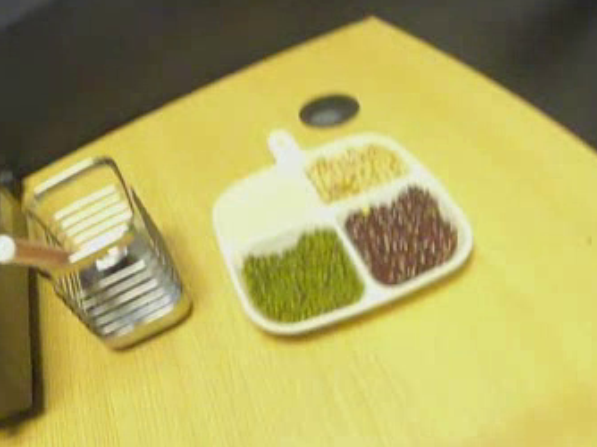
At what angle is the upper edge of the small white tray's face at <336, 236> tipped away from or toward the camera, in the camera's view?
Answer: Away by 40 deg.
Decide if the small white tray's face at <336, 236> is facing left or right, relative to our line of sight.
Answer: Left.
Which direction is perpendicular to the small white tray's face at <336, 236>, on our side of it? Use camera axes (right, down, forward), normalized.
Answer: x=-0.22, y=-0.64, z=-0.73
